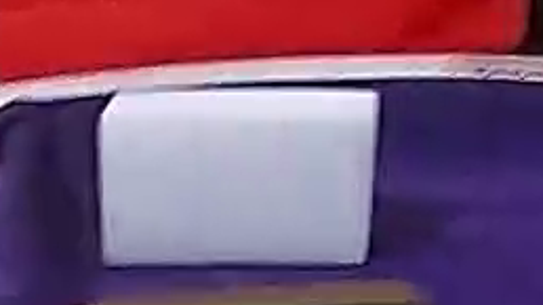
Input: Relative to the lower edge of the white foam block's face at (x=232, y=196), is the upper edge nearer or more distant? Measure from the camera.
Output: Nearer
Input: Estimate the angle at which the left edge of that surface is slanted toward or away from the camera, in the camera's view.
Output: Away by 5°
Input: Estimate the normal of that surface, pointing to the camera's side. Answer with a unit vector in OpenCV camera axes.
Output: [-0.06, 0.30, -0.95]
